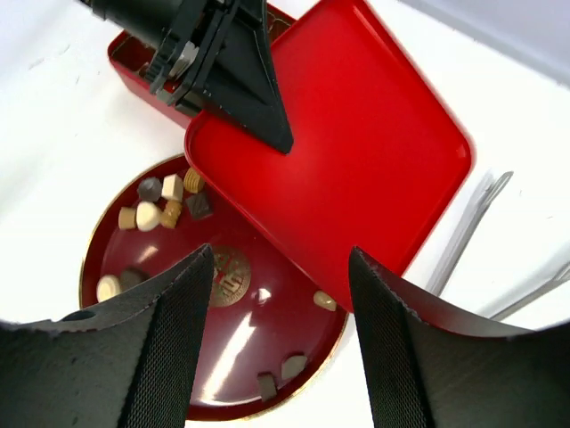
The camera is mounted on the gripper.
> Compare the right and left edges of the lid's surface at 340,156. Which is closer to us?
left
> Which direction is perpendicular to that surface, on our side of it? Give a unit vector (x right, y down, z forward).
x=0.37, y=-0.02, z=-0.93
